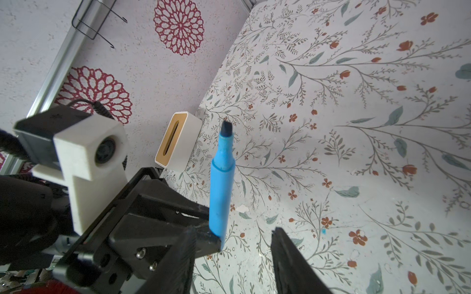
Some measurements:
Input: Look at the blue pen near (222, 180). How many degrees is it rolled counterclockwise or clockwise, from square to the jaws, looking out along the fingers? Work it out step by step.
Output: Ends: lower (215, 248); upper (227, 121)
Axis, upper to lower (right, down, forward): x=-0.11, y=0.82, z=0.56
Fingers: x=-0.02, y=-0.47, z=0.88
Result: 6° clockwise
